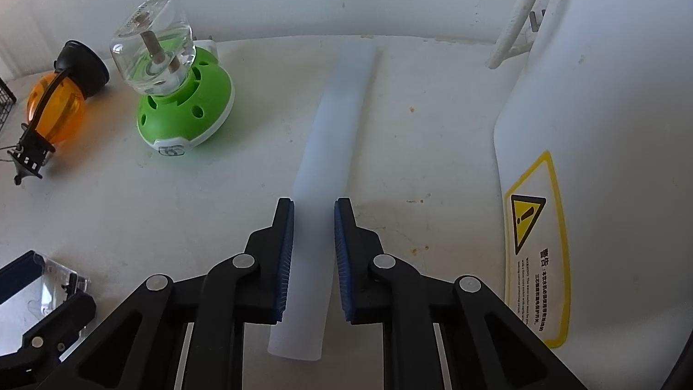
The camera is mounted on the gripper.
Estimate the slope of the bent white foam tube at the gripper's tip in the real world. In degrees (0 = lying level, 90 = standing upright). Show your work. Ends: upper (351, 37); lower (291, 358)
Axis, lower to upper (right, down, forward): [0.13, -0.91, 0.38]
Up: [0.04, -0.38, -0.92]
Result: 0°
